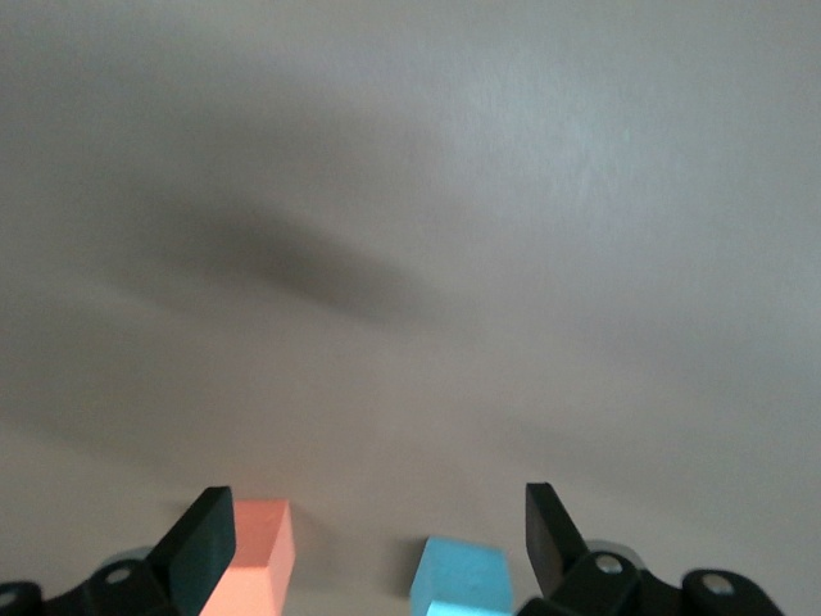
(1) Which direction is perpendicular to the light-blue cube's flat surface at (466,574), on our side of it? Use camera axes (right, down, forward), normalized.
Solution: x=0.25, y=-0.90, z=-0.36
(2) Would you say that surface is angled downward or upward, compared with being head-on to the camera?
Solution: up
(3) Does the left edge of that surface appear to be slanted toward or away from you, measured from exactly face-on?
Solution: toward
